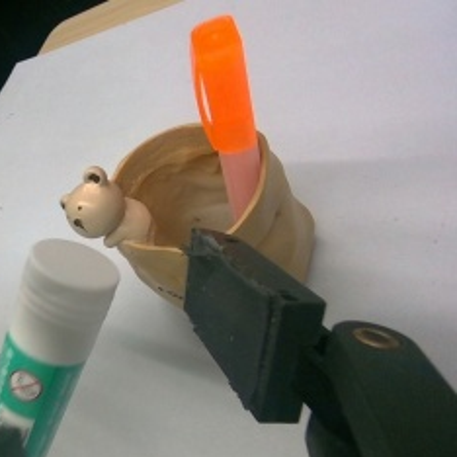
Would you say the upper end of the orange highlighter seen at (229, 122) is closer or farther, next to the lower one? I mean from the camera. closer
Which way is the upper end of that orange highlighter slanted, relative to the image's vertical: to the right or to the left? left
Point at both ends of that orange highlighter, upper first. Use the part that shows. (207, 21) and (250, 217)
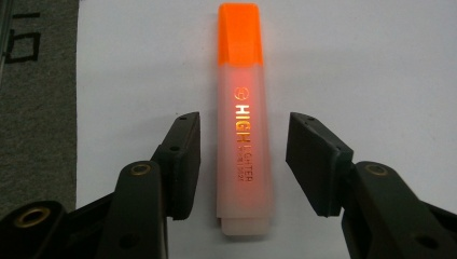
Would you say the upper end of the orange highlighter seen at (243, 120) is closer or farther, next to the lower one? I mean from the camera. farther
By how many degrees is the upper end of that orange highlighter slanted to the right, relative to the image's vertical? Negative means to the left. -3
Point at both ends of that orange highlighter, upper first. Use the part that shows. (237, 2) and (248, 234)
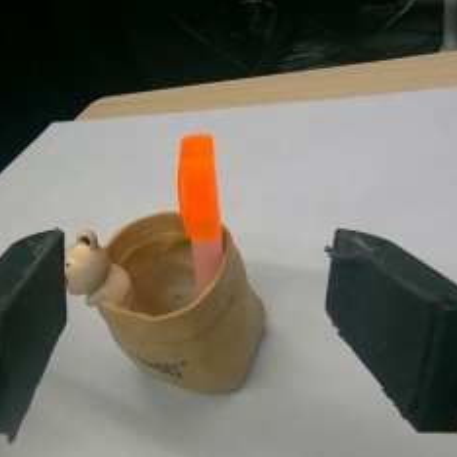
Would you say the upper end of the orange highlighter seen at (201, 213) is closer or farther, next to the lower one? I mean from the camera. closer
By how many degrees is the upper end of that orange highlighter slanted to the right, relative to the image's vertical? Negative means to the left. -7
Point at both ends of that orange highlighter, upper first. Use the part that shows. (192, 135) and (211, 291)
